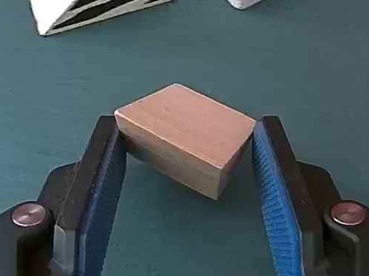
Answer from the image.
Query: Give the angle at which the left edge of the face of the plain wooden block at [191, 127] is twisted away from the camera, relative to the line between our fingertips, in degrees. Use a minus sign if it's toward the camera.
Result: -9
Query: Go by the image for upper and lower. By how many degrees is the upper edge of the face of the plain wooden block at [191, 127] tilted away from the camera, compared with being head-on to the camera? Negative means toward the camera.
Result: 47
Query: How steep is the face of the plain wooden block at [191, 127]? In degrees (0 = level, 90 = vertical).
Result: 20°.
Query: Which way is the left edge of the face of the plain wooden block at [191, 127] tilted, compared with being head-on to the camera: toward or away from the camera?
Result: Toward.
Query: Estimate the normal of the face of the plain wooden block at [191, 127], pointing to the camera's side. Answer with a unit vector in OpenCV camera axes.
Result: [0.16, -0.70, -0.69]
